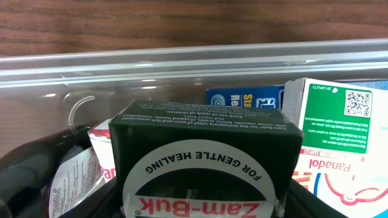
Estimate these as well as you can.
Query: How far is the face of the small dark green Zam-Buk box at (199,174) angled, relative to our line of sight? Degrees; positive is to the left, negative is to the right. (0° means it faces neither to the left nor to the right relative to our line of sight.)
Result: 1
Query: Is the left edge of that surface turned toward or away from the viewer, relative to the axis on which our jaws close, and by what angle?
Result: 2 degrees away.
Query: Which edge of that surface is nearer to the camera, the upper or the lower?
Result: Upper.
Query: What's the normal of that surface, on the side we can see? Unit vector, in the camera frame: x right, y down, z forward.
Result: [-0.04, 0.31, -0.95]
